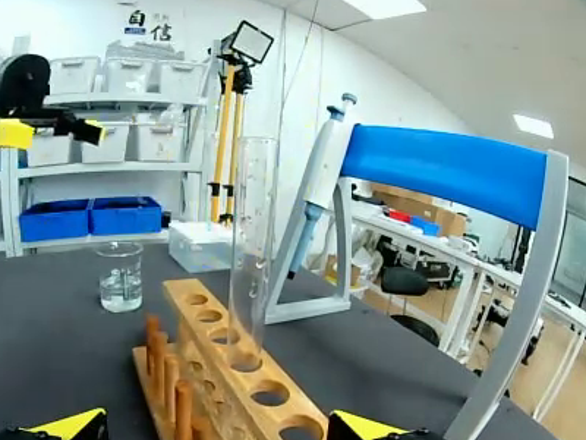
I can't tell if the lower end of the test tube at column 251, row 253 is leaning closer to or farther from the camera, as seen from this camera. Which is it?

Farther.

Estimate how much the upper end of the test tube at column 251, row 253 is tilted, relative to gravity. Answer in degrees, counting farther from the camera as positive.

-1

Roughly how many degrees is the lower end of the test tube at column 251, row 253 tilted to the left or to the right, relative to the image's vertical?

3 degrees left.

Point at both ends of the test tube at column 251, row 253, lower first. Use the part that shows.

column 243, row 370 and column 257, row 137

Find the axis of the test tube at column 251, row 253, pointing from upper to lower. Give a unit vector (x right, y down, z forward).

(-0.10, 0.98, 0.17)

